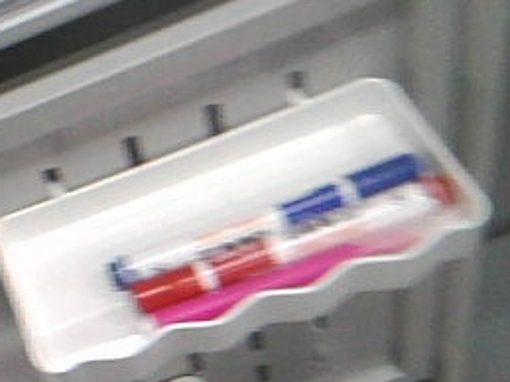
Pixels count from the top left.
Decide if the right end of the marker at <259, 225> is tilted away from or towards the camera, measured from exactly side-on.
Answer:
Away.
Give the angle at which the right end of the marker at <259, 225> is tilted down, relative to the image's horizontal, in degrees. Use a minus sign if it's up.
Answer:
-21
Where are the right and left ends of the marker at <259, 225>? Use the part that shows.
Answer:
<421, 164> and <112, 281>
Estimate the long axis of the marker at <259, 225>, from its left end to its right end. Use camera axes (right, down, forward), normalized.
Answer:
[0.91, -0.37, 0.17]
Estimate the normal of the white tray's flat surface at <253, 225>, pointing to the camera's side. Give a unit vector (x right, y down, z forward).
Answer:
[-0.05, -0.54, -0.84]
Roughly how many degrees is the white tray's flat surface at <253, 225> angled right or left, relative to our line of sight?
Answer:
3° left.
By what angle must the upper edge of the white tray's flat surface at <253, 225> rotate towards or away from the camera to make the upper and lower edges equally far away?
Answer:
Turn it 31° towards the camera.
